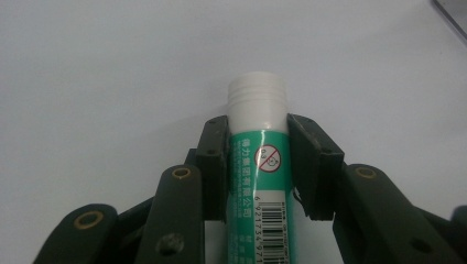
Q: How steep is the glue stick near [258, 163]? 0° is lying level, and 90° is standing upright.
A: 3°
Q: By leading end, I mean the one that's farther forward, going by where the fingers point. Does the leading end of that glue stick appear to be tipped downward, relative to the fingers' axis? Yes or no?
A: no
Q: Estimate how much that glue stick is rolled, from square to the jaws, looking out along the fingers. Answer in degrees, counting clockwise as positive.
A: -1
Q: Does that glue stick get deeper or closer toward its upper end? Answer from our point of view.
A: deeper
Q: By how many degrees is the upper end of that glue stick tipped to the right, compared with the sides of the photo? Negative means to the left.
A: -2
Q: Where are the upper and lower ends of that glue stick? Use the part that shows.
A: [254, 72] and [262, 263]
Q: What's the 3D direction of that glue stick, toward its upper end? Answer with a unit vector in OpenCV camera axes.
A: [-0.01, -0.96, 0.28]
